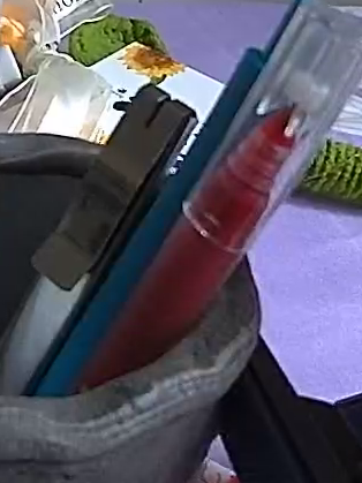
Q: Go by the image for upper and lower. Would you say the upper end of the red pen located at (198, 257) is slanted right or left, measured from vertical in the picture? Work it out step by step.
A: Ends: upper (292, 109); lower (95, 399)
Result: right
